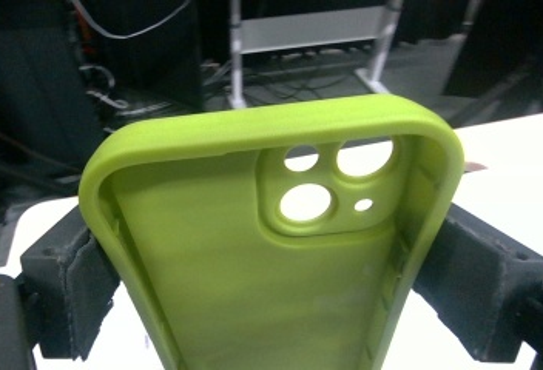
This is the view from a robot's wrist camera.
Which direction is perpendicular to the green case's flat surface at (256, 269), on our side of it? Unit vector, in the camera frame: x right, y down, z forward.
(0.13, 0.57, -0.81)
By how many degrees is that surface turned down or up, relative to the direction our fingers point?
down by 17 degrees
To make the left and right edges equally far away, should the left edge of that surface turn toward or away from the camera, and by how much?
turn it away from the camera by 7 degrees
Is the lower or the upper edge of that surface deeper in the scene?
the lower edge
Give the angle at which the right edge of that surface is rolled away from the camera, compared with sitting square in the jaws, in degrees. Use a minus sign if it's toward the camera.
2
